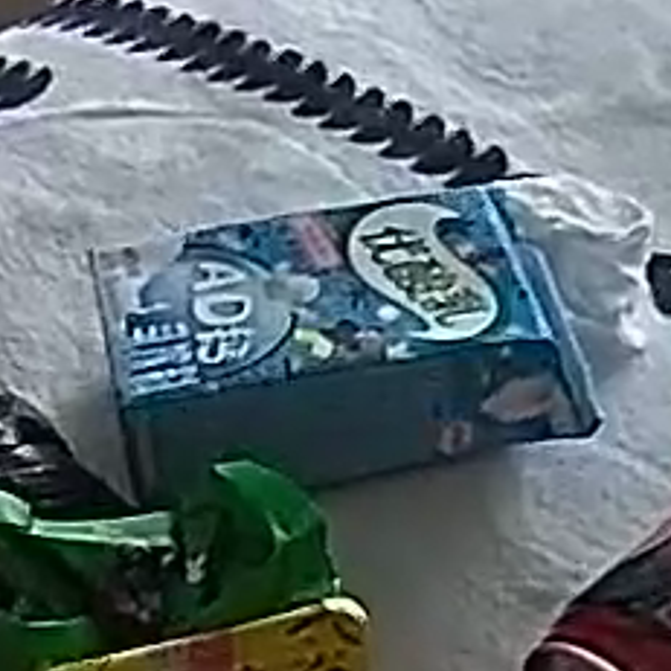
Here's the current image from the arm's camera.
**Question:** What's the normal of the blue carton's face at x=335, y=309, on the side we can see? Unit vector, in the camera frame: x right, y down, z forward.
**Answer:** [-0.02, -0.76, -0.66]

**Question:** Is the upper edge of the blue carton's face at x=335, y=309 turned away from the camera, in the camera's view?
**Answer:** Yes

